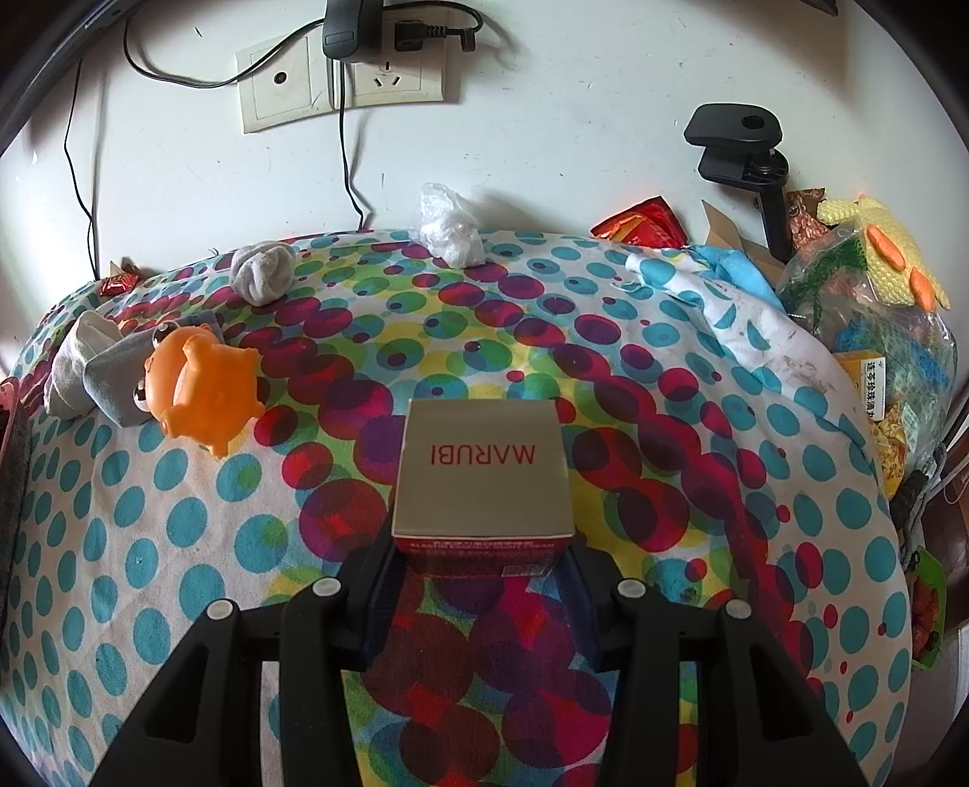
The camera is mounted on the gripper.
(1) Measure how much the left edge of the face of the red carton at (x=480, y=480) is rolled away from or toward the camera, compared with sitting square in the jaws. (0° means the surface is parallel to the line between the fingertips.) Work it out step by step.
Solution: Normal (right, down, forward): (0.00, -0.63, -0.77)
Line between the fingertips: (1.00, 0.00, 0.02)
Result: 1° away.
